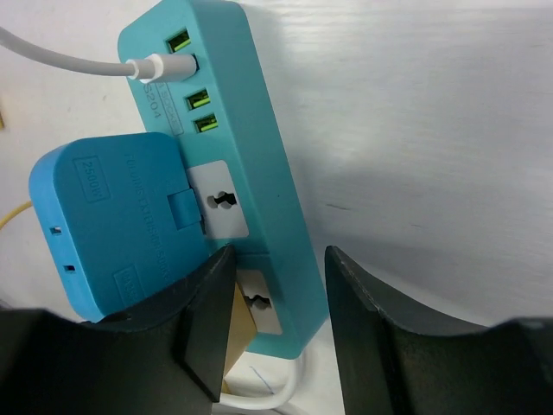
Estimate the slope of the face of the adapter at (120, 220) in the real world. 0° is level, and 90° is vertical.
89°

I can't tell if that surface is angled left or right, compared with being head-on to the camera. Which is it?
Right

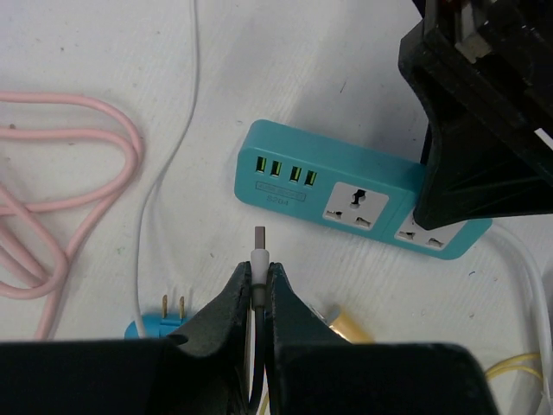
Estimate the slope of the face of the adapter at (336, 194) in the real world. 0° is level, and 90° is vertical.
47°

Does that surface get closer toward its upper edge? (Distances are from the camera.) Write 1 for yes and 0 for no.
1

